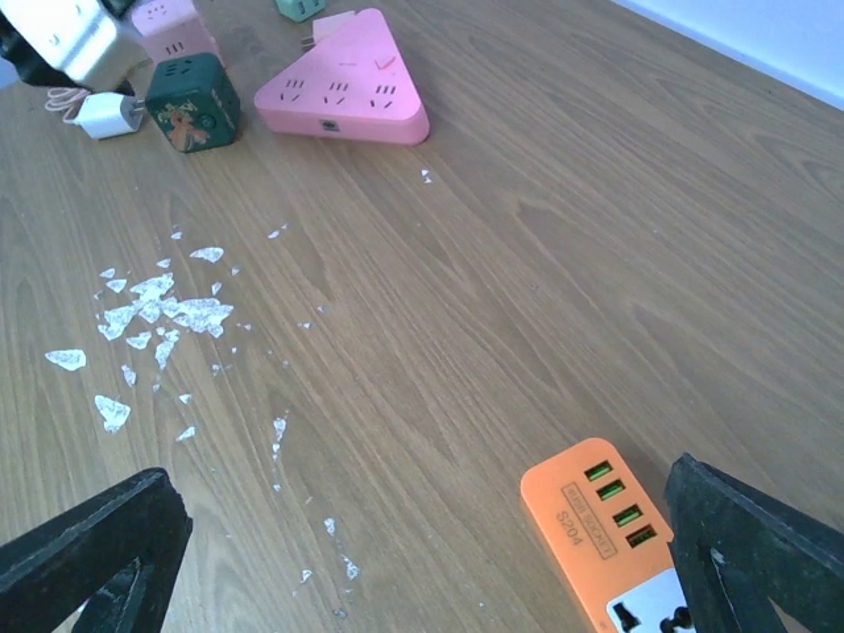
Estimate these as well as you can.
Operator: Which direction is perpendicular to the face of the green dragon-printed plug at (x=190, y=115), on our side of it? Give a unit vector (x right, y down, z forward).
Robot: (0.10, 0.80, -0.59)
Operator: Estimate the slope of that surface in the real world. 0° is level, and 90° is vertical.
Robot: 86°.
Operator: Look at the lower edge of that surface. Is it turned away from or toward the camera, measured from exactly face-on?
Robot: Away.
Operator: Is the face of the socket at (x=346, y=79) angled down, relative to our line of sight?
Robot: No.
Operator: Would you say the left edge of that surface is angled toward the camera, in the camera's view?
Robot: No.
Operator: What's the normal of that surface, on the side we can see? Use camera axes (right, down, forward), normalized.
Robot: (-0.22, -0.35, -0.91)
